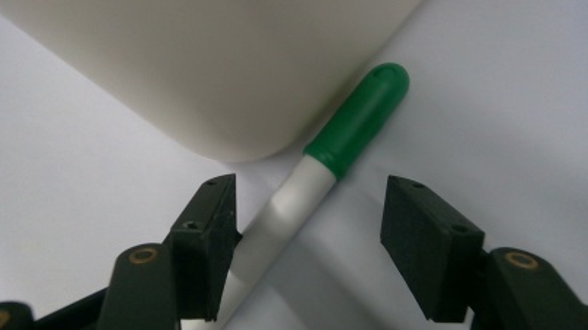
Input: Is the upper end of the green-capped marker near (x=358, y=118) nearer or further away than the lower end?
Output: further away
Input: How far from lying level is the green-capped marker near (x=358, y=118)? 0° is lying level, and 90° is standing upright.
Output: 1 degree
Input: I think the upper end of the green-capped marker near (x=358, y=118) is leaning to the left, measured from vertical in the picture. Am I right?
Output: no
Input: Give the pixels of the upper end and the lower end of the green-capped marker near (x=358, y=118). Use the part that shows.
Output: (x=399, y=65) and (x=322, y=167)
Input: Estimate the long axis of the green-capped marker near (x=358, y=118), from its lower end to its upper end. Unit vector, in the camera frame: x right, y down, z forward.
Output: (0.60, -0.77, 0.20)
